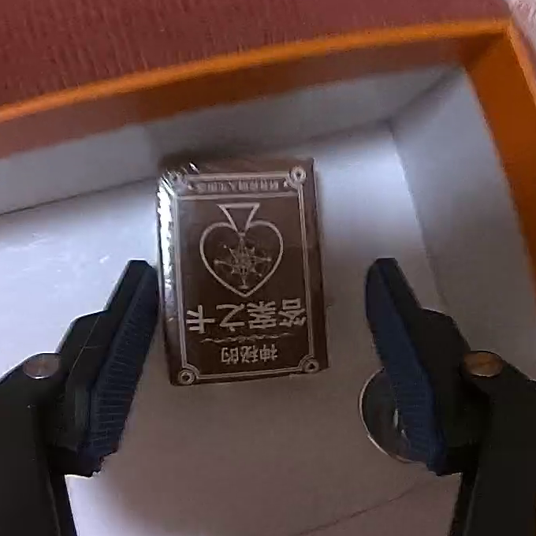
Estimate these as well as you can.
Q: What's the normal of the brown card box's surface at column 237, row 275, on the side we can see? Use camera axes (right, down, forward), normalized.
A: x=0.22, y=0.08, z=-0.97
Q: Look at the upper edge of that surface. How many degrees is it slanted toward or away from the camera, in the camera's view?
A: Toward by 6°.
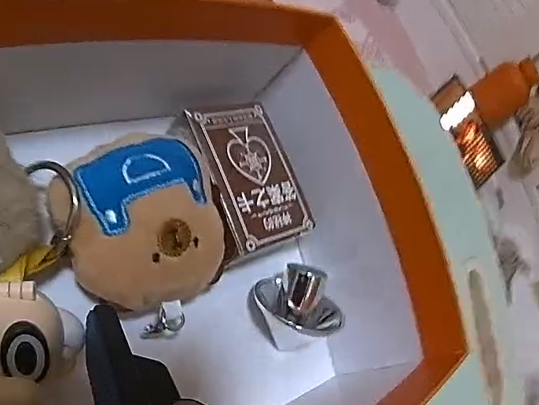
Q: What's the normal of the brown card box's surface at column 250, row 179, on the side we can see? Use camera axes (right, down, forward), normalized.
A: x=0.64, y=-0.39, z=-0.66
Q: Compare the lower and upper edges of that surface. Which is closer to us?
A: Lower.
